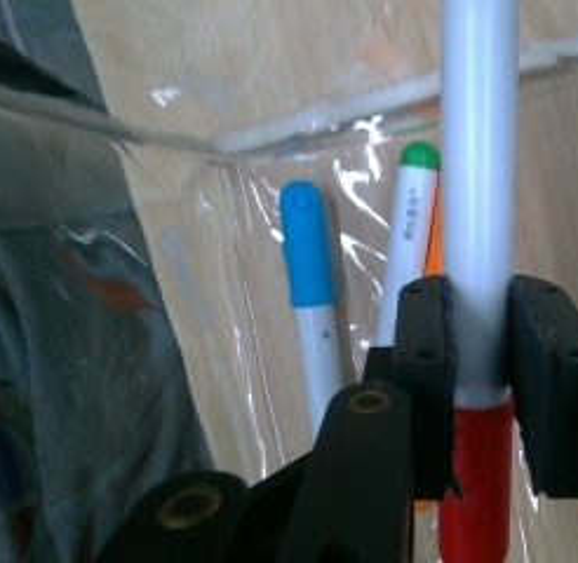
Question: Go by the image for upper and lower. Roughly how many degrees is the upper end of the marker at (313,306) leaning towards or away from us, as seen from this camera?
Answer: 7 deg towards us

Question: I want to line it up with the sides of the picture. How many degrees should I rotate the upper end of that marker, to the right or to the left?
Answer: turn it 7 deg to the right

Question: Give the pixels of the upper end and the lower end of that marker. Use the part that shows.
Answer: (297,181) and (329,432)

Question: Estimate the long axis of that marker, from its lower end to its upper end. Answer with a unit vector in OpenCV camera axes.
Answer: [-0.13, -0.99, -0.06]

